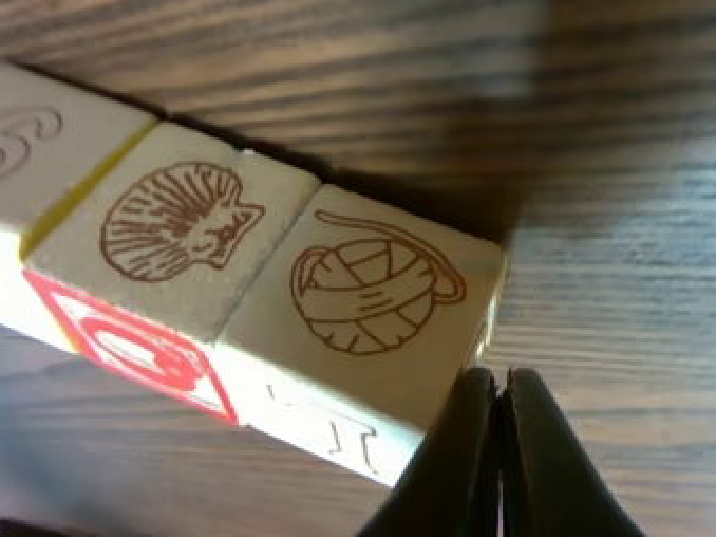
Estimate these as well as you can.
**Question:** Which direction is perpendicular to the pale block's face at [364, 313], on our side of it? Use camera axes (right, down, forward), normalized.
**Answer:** (-0.04, -0.49, -0.87)

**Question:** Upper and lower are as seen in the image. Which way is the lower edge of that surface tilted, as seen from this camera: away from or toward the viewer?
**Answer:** Toward the viewer.

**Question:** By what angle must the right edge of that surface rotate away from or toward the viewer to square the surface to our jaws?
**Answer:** Turn it 7 deg toward the viewer.

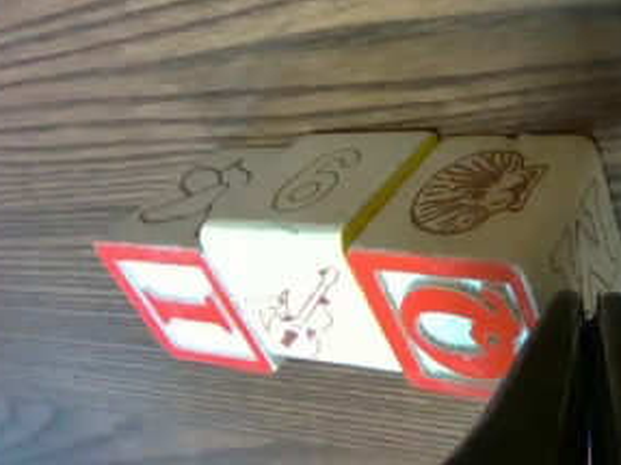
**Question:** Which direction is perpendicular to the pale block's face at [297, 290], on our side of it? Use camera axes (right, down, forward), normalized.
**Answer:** (-0.60, 0.58, -0.55)

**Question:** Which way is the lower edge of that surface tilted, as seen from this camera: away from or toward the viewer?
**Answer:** Away from the viewer.

